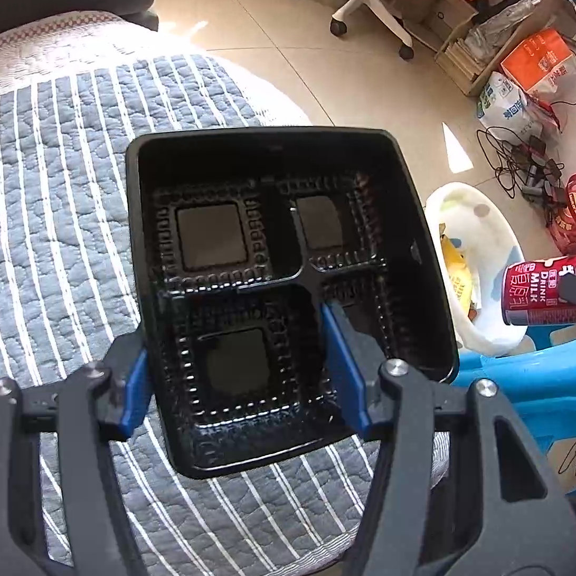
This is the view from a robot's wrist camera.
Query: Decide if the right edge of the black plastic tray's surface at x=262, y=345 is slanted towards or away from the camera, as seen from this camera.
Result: away
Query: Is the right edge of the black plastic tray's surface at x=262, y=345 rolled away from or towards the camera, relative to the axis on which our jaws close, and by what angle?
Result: away by 9 degrees
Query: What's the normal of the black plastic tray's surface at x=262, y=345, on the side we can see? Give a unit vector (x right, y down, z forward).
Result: x=0.30, y=-0.08, z=-0.95
